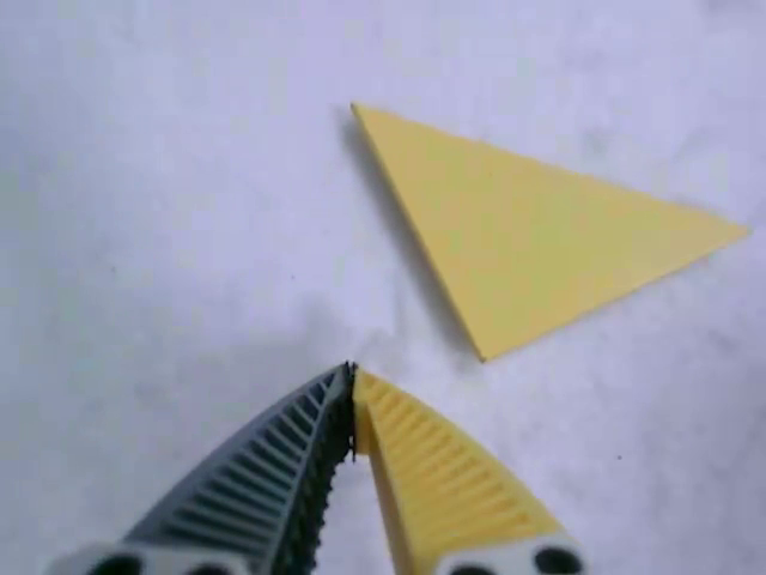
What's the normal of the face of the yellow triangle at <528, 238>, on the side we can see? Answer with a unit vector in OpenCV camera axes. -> [-0.03, -0.01, -1.00]
